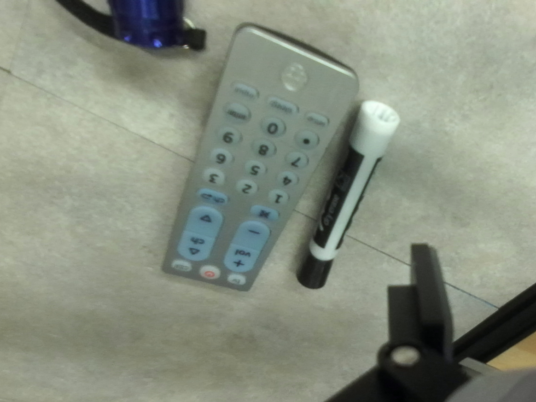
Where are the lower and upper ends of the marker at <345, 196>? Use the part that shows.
<306, 286> and <384, 104>
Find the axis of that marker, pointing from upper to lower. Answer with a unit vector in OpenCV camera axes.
(-0.21, 0.71, 0.67)
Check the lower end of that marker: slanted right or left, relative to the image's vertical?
Left
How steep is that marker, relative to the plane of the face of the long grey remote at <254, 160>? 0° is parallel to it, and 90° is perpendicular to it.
2 degrees
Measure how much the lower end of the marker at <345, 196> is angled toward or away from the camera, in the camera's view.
Away from the camera by 40 degrees
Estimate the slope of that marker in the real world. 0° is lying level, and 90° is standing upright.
2 degrees
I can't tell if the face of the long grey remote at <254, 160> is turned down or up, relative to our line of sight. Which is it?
Down
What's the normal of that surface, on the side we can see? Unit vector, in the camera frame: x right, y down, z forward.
(-0.13, 0.69, -0.71)
